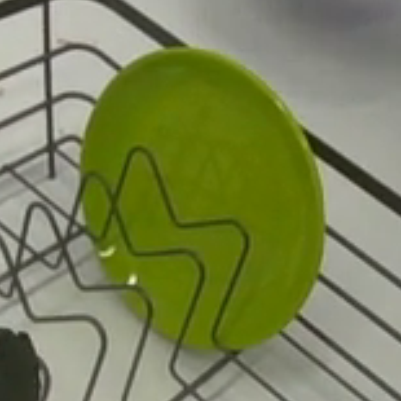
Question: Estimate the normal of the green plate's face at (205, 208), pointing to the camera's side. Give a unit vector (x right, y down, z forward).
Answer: (-0.61, 0.16, -0.78)

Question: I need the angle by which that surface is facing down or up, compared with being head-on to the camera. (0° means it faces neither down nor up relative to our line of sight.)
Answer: 12° down.

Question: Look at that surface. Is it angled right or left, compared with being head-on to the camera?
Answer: Left.

